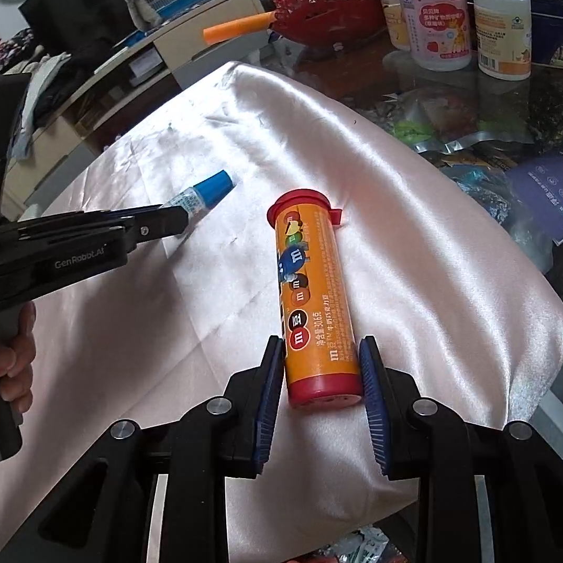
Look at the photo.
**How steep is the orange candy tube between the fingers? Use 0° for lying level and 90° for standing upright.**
2°.

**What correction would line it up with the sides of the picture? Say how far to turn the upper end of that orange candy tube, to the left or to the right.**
Turn it 8° right.

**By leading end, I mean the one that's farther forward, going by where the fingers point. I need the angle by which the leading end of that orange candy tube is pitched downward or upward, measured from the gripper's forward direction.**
39° up.

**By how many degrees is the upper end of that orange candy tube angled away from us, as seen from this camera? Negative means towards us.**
35

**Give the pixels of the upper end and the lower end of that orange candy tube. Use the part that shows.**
[299, 188] and [332, 409]

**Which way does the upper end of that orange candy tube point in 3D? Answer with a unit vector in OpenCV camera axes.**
(-0.06, -0.82, 0.57)

